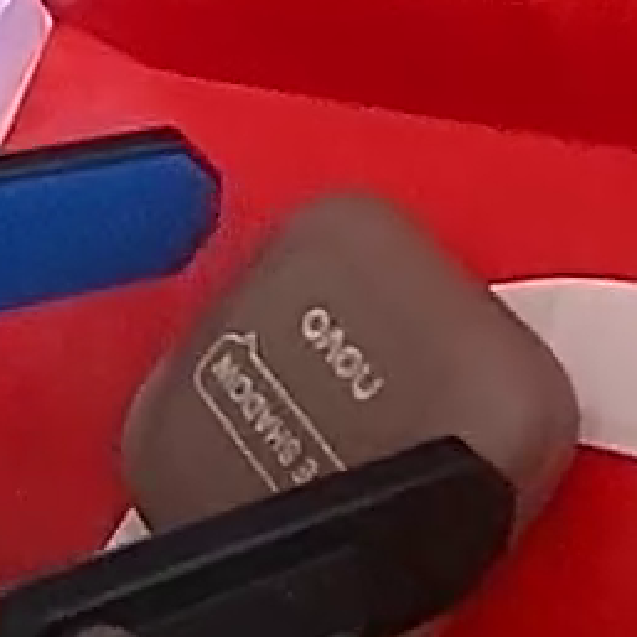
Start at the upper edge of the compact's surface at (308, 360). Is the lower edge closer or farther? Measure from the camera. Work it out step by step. Normal (right, down, forward): (-0.52, -0.39, -0.76)
Result: closer
